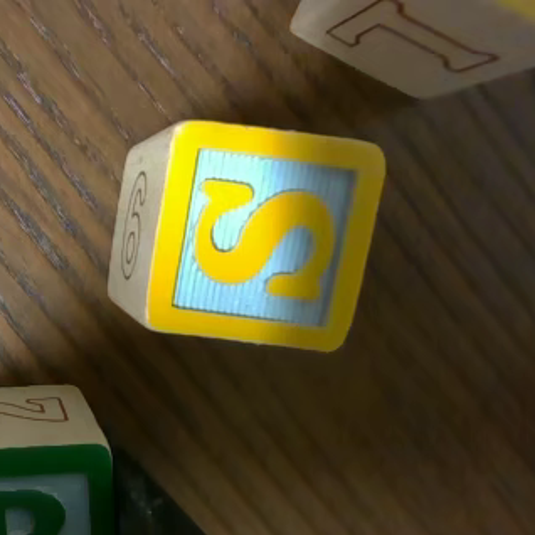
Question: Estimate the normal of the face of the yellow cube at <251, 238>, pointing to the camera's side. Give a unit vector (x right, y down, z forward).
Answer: x=0.41, y=0.09, z=-0.91

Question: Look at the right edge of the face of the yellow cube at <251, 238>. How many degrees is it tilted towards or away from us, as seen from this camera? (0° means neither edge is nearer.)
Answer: away by 23°

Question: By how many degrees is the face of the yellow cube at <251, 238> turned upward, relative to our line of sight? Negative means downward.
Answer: -3

